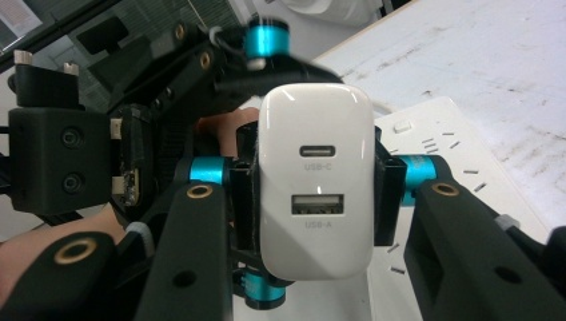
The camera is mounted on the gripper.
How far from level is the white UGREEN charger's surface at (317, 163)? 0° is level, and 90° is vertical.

61°

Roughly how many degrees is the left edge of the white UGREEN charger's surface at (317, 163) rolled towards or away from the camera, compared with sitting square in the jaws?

away from the camera by 1°

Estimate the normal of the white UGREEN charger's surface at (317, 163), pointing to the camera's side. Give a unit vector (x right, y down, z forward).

[-0.01, 0.03, -1.00]

